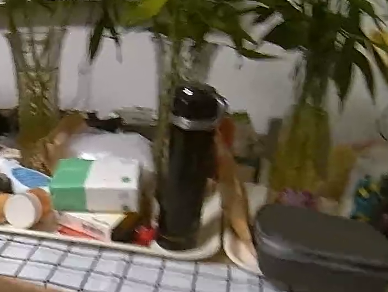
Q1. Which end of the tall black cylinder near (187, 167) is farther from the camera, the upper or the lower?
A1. lower

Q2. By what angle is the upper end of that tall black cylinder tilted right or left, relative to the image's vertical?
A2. 11 degrees right

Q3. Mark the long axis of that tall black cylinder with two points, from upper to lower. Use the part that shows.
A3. (202, 84) and (171, 249)

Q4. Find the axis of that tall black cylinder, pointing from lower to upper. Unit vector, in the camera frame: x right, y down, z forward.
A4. (0.18, -0.93, -0.32)

